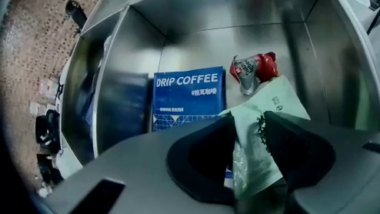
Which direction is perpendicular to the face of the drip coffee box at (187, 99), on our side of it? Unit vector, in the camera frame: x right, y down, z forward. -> [-0.52, 0.02, -0.85]
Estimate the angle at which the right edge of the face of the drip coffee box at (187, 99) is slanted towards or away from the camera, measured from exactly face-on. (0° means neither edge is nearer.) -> Towards by 33°.
